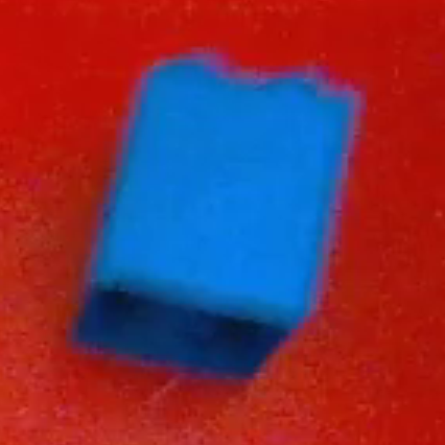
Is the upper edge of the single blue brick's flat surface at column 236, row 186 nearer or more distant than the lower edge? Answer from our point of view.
more distant

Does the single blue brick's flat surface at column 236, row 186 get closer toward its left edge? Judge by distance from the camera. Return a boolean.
true

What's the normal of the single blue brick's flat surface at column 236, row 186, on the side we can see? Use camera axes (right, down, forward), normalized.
(0.23, -0.43, -0.87)

